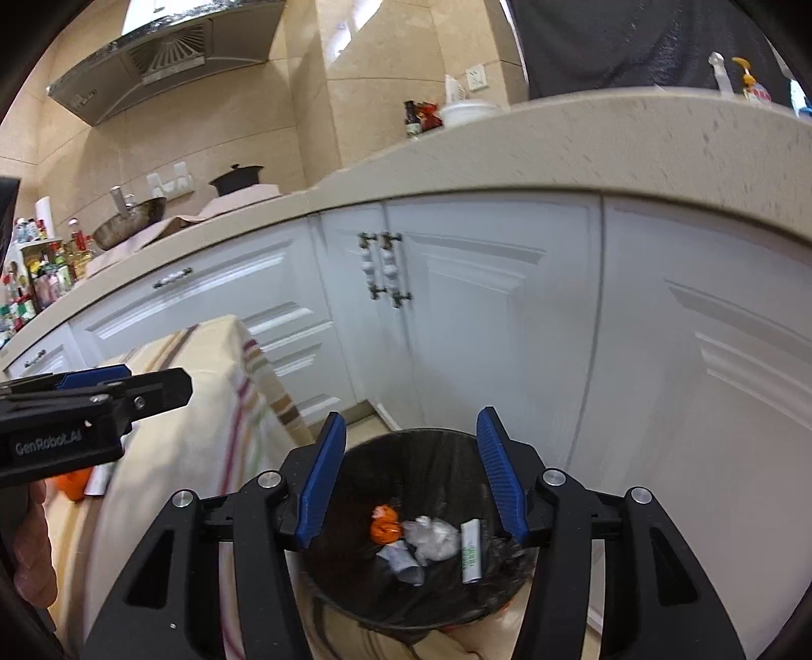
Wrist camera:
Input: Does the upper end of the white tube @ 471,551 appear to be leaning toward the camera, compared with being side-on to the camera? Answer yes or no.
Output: No.
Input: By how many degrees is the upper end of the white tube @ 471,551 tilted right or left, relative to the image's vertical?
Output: 0°.
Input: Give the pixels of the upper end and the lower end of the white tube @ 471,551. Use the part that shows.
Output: 470,519 and 471,583
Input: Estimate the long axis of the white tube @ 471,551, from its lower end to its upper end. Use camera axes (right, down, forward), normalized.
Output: x=0.11, y=-0.44, z=0.89
